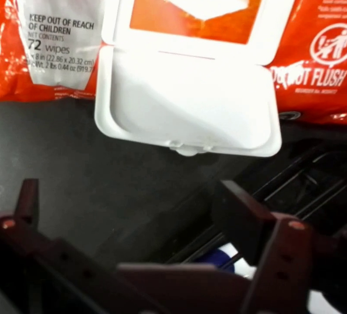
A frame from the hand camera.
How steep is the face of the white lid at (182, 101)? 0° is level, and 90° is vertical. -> 32 degrees
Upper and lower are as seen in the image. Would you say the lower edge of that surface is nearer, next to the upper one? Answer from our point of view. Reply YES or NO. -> YES
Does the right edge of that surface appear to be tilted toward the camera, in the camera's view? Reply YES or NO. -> NO
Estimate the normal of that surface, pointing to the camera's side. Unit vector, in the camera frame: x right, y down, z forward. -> [0.34, -0.30, -0.89]
